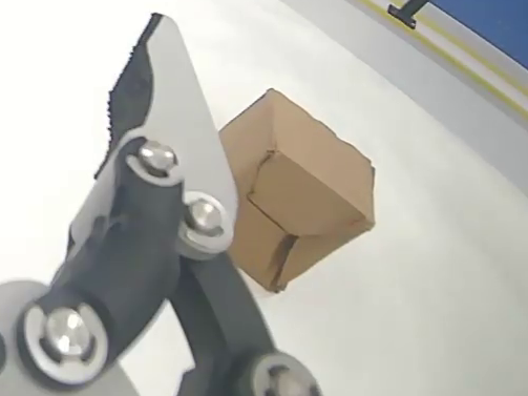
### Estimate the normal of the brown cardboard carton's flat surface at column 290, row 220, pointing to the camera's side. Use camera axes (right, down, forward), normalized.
x=-0.10, y=0.55, z=-0.83

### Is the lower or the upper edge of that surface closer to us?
The upper edge

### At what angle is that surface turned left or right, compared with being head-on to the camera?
6 deg left

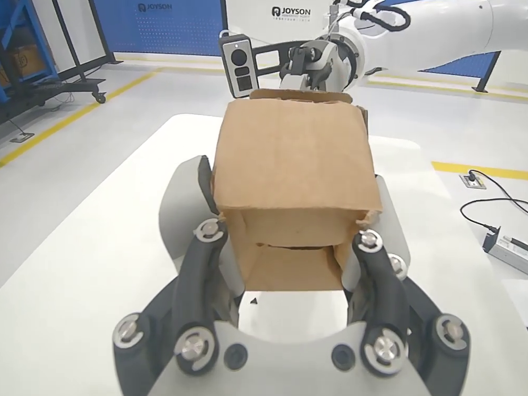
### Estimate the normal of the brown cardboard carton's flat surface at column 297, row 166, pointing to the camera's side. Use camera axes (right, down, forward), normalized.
x=-0.07, y=-0.39, z=-0.92

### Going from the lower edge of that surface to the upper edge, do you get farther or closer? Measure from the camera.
Farther

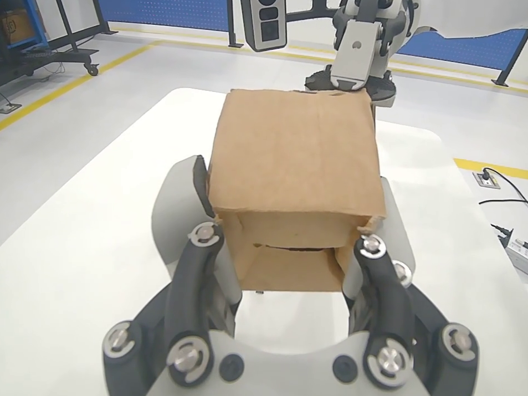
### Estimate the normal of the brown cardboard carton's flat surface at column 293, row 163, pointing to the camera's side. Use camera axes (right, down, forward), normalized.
x=-0.01, y=-0.56, z=-0.83

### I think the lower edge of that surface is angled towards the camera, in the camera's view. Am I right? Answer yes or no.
Yes

